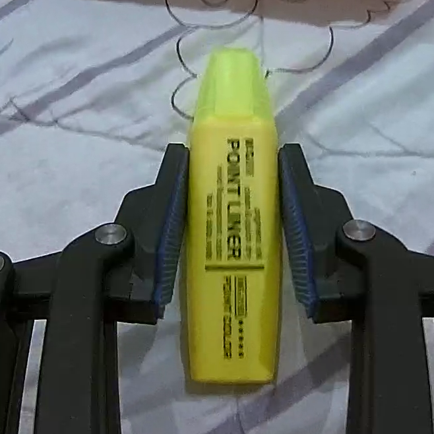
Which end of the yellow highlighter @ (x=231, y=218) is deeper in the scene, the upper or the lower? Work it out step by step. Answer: Ends: lower (x=228, y=386); upper (x=233, y=47)
Axis, upper to lower (right, down, forward): (-0.03, 0.98, -0.20)
Result: Upper
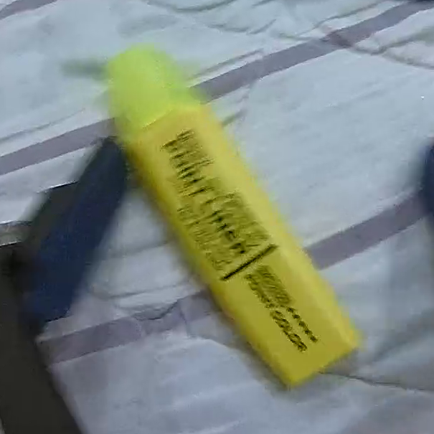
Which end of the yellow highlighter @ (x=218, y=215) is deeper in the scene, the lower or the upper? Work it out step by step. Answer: Ends: lower (x=330, y=365); upper (x=120, y=53)
Axis, upper to lower (right, down, forward): (0.53, 0.82, -0.23)
Result: Upper
